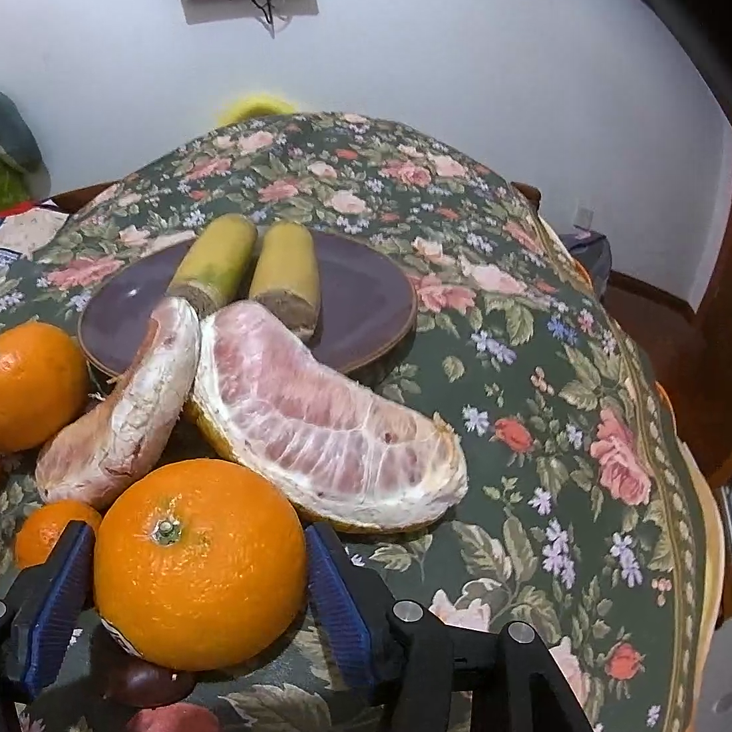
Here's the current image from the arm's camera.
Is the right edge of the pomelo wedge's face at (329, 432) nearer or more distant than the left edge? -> more distant
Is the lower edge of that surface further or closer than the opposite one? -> closer
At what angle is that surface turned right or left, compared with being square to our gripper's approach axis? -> 11 degrees left
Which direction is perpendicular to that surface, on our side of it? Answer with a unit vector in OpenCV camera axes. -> x=0.23, y=-0.48, z=-0.85
